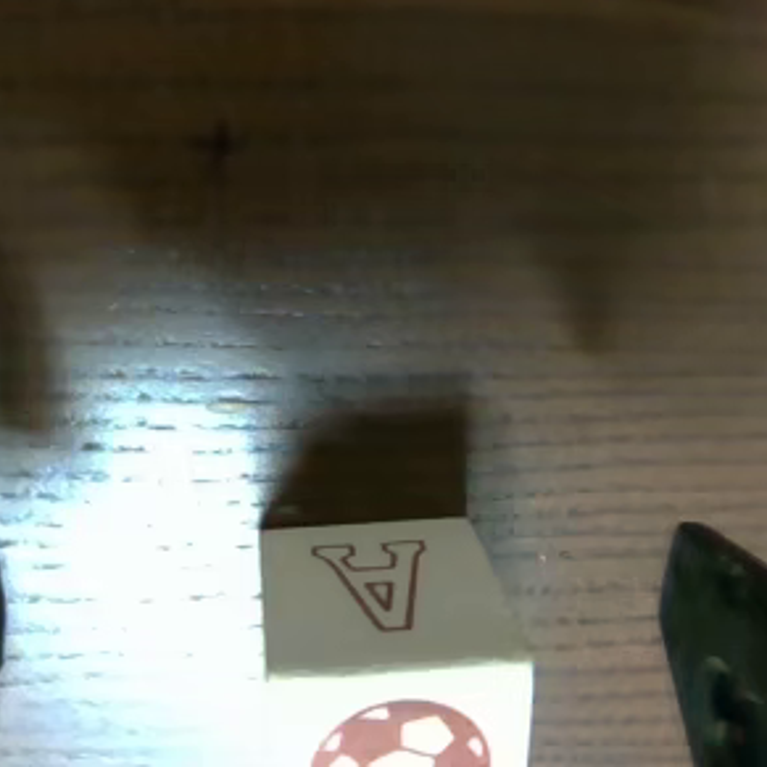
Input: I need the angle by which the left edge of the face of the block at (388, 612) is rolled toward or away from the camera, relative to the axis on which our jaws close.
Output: Away from the camera by 2 deg
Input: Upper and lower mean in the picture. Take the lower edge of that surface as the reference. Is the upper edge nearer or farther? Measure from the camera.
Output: Farther
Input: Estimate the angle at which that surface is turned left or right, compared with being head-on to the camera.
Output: 0 deg
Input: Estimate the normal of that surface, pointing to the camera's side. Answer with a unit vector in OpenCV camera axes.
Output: [-0.01, -0.92, -0.39]
